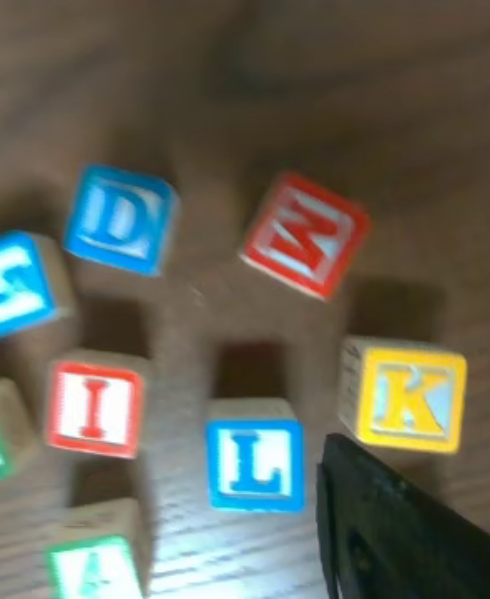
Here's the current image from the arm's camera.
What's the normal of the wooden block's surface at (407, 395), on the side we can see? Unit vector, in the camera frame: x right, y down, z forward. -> [0.03, 0.02, -1.00]
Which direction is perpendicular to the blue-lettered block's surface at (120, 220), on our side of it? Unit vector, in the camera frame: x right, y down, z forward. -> [0.04, 0.05, -1.00]
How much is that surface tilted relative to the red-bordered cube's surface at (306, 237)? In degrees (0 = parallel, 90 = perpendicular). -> 0 degrees
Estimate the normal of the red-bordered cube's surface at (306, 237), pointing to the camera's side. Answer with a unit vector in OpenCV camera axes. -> [0.05, 0.05, -1.00]
